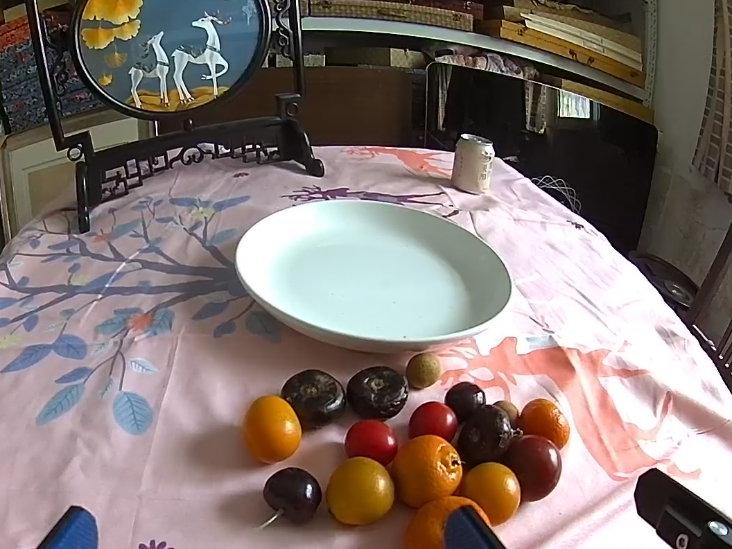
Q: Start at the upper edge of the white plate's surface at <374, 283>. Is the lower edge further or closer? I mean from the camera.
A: Closer.
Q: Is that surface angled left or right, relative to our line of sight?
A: Right.
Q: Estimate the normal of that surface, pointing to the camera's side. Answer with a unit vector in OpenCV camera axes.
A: [0.10, -0.84, -0.53]
